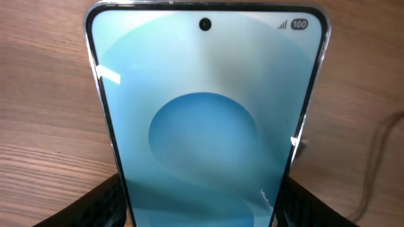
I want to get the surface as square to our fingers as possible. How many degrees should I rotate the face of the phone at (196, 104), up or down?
0°.
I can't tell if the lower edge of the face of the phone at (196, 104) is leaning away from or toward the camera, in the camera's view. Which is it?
Away from the camera.
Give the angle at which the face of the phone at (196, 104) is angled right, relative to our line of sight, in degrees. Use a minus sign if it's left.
-3
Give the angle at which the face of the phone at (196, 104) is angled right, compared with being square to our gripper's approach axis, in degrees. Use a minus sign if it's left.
-1
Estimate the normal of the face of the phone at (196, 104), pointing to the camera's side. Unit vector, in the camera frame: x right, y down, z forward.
[-0.03, 0.43, -0.90]
